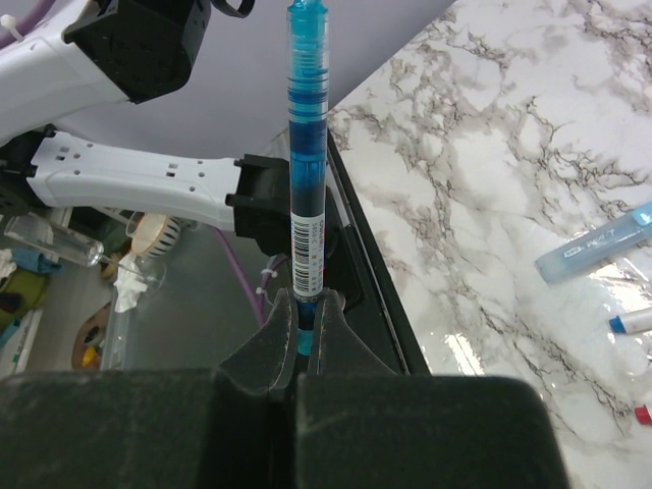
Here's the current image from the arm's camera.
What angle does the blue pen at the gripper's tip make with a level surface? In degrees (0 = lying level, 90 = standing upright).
45°
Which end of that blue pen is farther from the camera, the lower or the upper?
the lower end
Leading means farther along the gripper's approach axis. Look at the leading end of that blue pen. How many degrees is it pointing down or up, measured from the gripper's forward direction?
up by 73°
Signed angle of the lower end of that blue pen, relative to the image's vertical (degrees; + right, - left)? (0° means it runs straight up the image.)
0
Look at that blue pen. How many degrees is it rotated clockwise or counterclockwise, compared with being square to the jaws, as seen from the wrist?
clockwise by 2°
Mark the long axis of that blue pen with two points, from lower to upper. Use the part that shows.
column 308, row 356 and column 308, row 0
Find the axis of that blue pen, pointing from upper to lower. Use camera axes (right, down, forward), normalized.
x=-0.02, y=0.84, z=0.54
